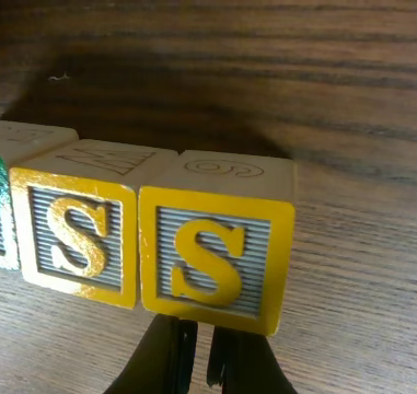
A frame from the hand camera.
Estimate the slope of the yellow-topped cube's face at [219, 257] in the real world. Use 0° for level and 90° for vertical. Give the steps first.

Normal (right, down, forward): x=-0.19, y=0.32, z=-0.93
Up: x=-0.21, y=0.35, z=-0.91
Result: 3°

